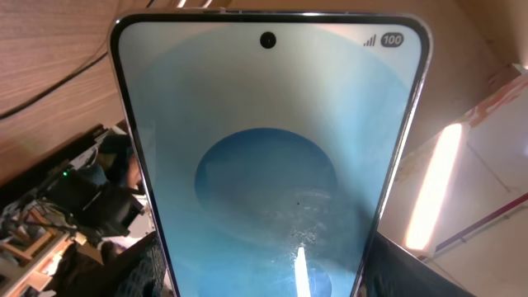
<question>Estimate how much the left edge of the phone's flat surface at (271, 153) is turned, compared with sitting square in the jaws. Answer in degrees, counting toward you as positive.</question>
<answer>-1</answer>
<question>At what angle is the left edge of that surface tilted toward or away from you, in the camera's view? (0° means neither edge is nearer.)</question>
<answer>0°</answer>
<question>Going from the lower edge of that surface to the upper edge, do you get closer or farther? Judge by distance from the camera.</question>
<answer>Closer</answer>
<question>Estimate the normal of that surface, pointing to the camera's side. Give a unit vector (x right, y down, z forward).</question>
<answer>[-0.02, 0.40, -0.92]</answer>
